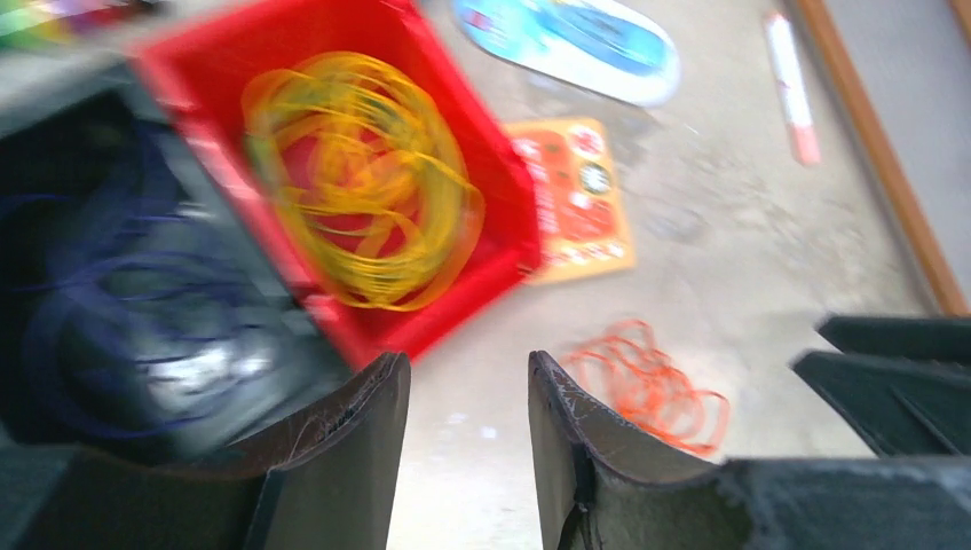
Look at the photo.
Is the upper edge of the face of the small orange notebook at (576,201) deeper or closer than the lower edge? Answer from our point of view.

deeper

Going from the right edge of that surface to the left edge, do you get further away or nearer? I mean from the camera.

nearer

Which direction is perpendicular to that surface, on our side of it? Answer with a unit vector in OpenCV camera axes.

[0.29, -0.15, -0.95]

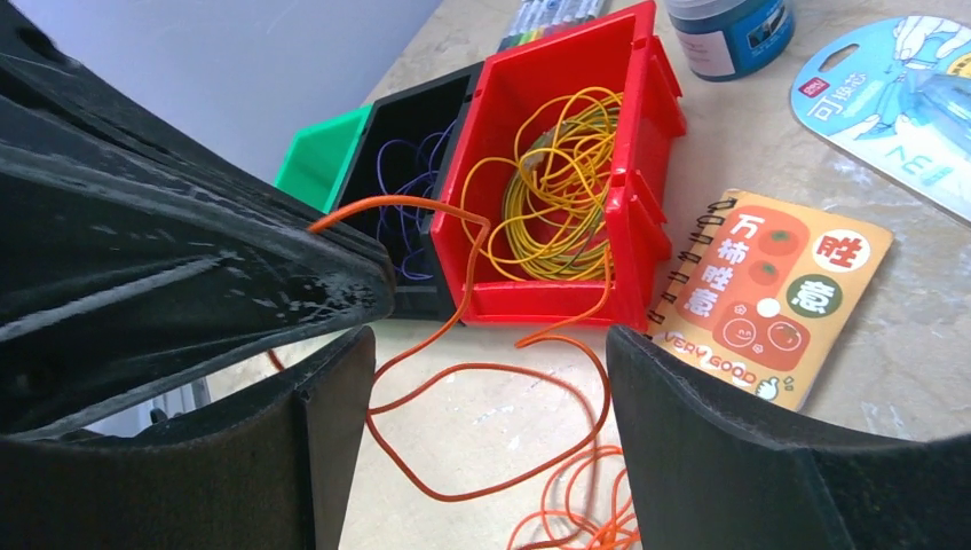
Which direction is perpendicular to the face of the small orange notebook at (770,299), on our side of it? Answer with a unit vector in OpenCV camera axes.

[-0.54, -0.42, -0.73]

